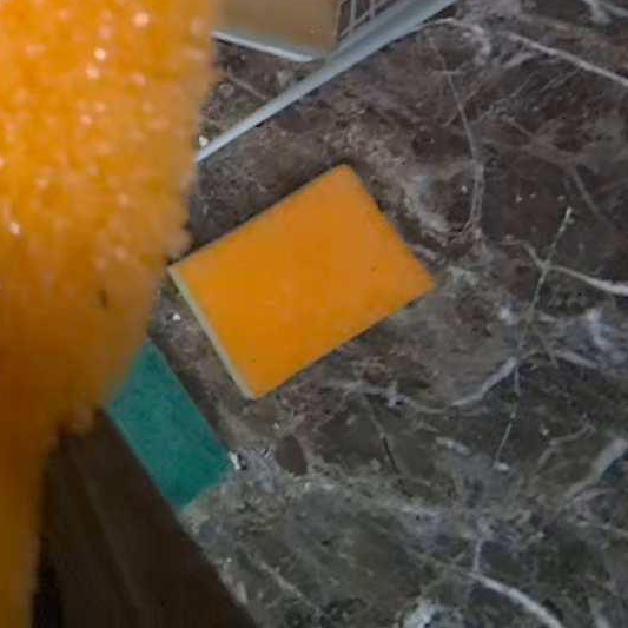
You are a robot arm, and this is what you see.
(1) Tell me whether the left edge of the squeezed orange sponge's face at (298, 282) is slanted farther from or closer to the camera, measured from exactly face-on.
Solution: closer to the camera
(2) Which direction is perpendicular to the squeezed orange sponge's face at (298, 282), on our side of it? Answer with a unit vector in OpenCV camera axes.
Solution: [0.36, -0.05, -0.93]
